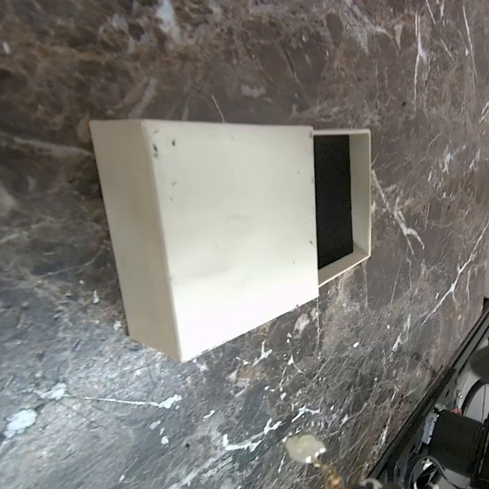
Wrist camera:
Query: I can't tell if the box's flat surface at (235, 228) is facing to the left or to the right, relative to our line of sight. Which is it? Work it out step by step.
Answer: Normal (right, down, forward): [0.65, 0.12, -0.75]
Result: To the right
